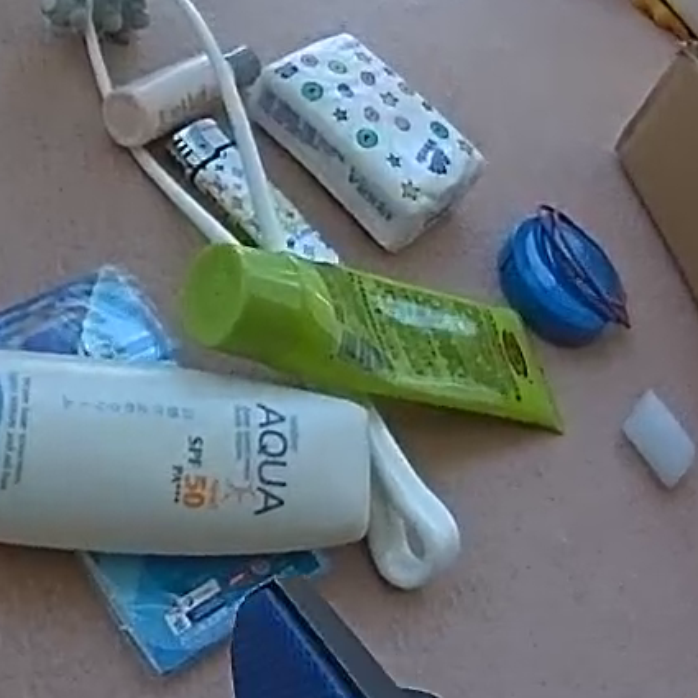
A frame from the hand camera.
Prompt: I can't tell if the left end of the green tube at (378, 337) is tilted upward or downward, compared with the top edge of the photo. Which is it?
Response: up

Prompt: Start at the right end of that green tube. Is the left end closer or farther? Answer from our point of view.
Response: closer

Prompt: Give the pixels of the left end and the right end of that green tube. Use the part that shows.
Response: (183, 291) and (571, 384)

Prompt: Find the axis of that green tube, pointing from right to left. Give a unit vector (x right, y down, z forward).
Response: [-0.66, -0.14, -0.74]

